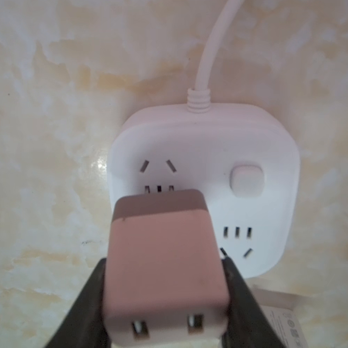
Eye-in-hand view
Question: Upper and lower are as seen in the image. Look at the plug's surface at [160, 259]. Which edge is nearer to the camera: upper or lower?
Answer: lower

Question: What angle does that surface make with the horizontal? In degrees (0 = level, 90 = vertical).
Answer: 82°

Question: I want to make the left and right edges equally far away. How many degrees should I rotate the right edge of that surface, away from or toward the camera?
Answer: turn it 6° away from the camera

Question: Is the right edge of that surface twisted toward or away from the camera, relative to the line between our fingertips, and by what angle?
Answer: 5° toward

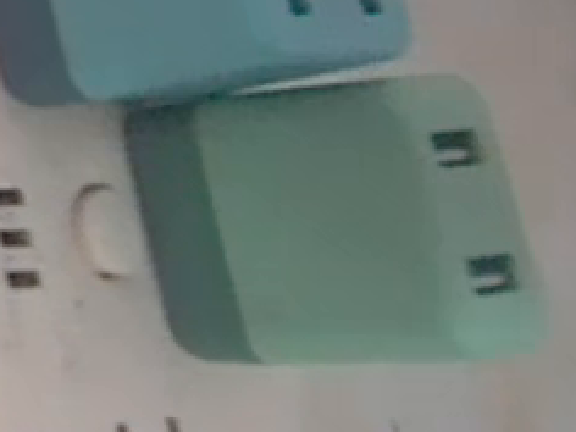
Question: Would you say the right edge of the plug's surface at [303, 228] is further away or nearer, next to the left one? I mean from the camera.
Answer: nearer

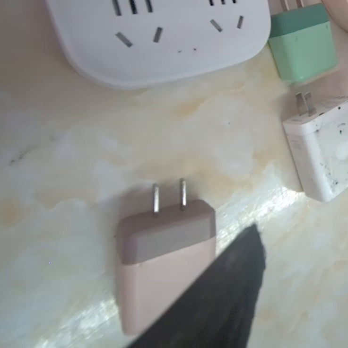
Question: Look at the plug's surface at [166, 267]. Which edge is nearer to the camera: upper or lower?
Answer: upper

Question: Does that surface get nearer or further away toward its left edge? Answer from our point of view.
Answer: nearer

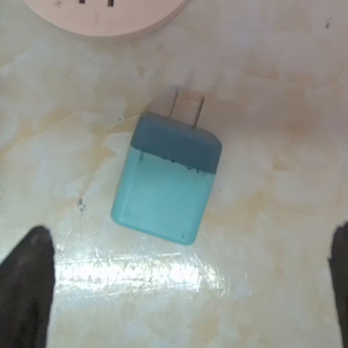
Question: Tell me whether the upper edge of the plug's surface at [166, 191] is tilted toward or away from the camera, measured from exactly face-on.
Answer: toward

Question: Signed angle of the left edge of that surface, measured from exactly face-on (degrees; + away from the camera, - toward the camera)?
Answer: -2

